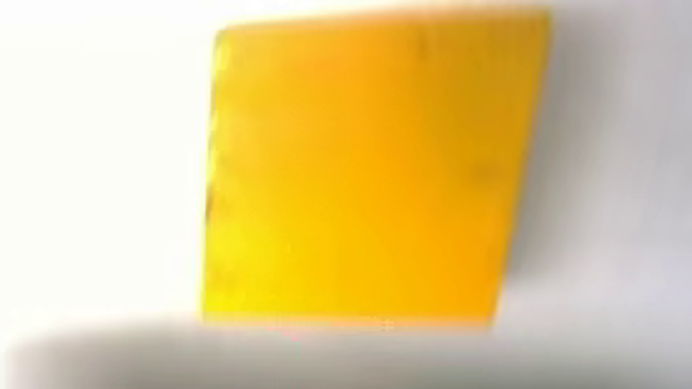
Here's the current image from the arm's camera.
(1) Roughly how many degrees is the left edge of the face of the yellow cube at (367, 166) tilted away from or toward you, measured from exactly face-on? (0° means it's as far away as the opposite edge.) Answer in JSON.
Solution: {"direction": "toward", "degrees": 6}
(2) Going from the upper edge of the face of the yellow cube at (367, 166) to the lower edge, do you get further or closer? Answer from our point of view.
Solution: further
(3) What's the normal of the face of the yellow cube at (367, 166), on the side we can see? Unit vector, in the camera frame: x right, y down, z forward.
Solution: (0.08, 0.16, -0.98)
